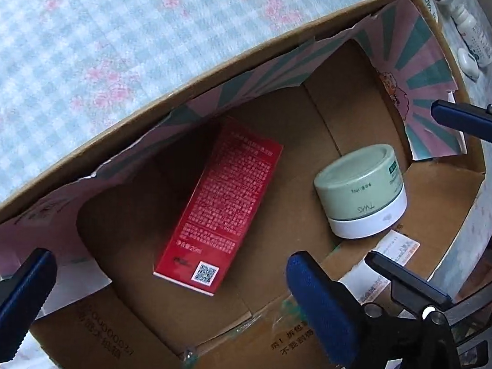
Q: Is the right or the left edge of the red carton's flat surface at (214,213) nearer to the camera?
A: Left.
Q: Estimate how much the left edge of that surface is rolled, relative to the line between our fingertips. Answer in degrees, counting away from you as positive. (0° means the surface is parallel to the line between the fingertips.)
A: -4
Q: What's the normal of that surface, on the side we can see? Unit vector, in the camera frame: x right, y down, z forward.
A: [0.35, 0.04, -0.94]
